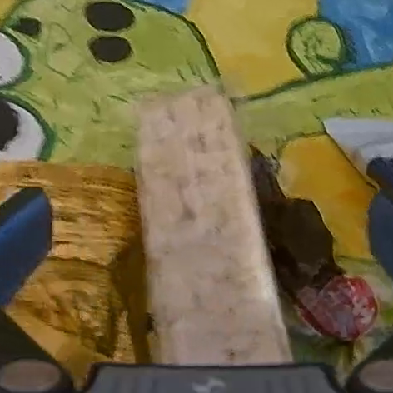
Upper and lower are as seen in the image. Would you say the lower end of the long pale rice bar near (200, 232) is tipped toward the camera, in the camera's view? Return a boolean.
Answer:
true
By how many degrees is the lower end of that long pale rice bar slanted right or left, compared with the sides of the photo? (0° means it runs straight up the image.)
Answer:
right by 11 degrees
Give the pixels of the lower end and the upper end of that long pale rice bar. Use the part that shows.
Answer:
(228, 373) and (174, 90)
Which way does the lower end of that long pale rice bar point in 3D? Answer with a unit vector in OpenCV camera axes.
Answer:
[0.14, 0.77, -0.62]
